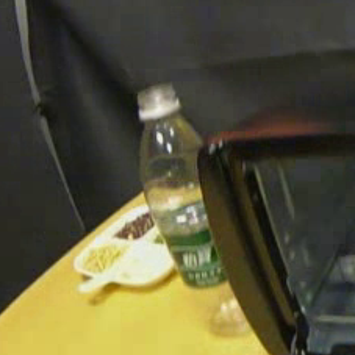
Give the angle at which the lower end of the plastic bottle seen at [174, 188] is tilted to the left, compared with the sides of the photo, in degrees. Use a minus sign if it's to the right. -13
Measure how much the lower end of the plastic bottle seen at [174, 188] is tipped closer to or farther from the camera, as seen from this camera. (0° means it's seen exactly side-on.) Farther by 8 deg.
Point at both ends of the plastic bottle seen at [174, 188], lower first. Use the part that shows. [204, 288] and [157, 86]
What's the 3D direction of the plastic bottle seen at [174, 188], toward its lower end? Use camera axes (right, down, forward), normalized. x=0.22, y=0.97, z=0.11
